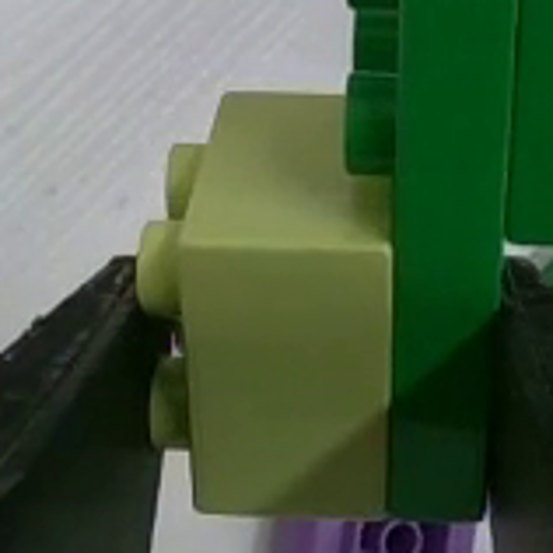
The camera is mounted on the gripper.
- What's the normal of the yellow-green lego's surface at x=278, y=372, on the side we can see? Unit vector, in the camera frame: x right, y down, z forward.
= x=-0.06, y=0.52, z=-0.85
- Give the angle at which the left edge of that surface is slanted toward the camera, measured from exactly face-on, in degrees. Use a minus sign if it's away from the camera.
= -4
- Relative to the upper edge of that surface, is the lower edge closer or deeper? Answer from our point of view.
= deeper
